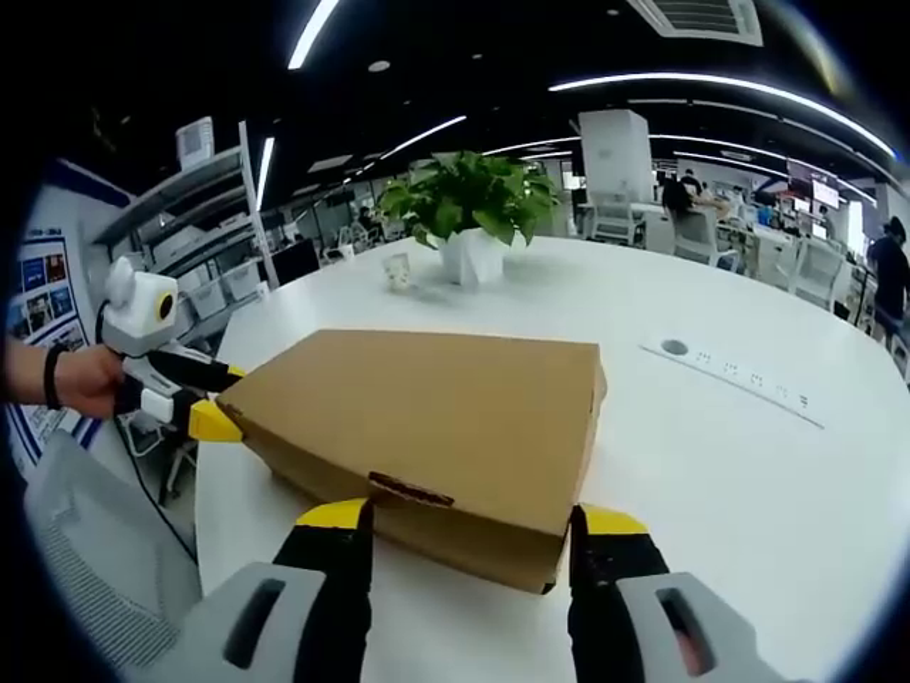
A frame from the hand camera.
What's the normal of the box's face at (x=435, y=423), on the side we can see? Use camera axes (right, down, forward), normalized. (-0.16, -0.90, -0.41)
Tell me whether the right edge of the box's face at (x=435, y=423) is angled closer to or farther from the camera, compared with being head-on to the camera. closer
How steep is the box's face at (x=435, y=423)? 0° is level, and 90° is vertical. 3 degrees
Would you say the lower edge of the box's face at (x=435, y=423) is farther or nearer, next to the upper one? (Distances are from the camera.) nearer
